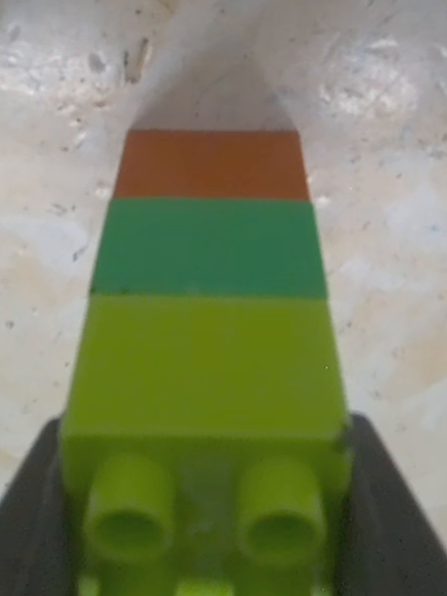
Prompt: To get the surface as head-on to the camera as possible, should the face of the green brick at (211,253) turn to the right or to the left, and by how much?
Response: Turn it right by 1 degree.

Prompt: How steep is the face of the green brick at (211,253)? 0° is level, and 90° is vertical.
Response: 89 degrees.

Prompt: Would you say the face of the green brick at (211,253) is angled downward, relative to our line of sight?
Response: Nope.

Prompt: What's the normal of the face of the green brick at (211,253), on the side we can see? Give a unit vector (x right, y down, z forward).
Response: [0.00, -0.70, -0.71]

